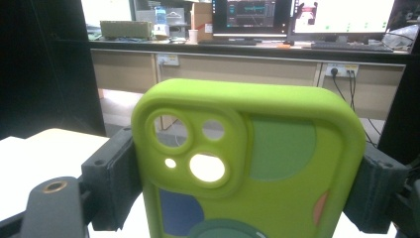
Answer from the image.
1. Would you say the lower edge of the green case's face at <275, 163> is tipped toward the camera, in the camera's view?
Nope
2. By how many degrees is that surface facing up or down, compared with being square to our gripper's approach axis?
Down by 3°
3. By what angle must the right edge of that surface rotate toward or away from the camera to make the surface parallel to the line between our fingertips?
Turn it away from the camera by 9°
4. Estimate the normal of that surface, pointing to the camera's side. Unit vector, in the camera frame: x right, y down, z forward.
(-0.15, 0.33, -0.93)
